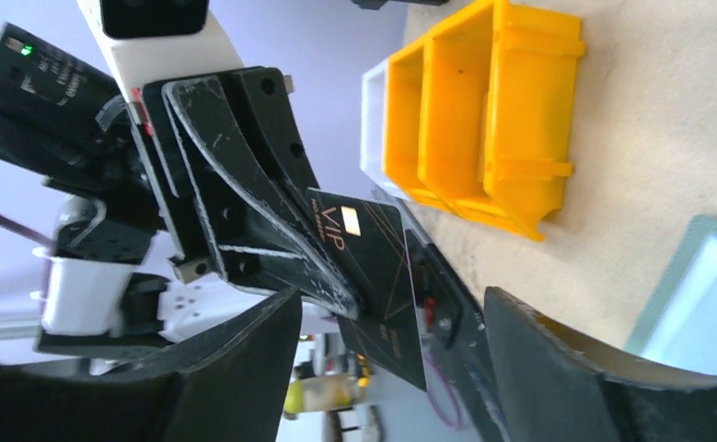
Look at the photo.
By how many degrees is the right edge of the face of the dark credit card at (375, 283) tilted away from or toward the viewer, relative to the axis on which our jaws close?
toward the viewer by 39 degrees
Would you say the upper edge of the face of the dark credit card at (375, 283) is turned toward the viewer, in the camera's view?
yes
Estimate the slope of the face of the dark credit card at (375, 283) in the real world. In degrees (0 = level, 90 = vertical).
34 degrees
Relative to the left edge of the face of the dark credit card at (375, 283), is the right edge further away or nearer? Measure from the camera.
nearer
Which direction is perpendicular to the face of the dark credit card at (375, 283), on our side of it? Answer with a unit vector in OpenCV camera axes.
[-0.70, 0.37, -0.62]
